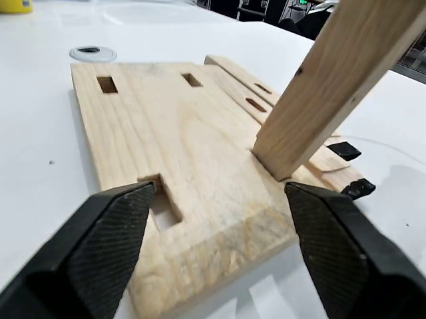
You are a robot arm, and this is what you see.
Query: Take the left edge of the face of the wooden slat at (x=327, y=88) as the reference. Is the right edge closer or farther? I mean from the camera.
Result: Closer.
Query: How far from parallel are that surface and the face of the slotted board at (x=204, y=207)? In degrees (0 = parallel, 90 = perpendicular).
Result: 83 deg.
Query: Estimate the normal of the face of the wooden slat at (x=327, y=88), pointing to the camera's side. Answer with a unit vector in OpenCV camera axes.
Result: x=-0.78, y=0.15, z=-0.61
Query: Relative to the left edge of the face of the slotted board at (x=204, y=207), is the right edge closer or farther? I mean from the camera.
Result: Farther.
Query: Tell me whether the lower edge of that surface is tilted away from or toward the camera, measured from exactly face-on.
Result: Toward.
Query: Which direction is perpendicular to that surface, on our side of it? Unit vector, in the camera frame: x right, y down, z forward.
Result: x=0.24, y=-0.70, z=-0.67
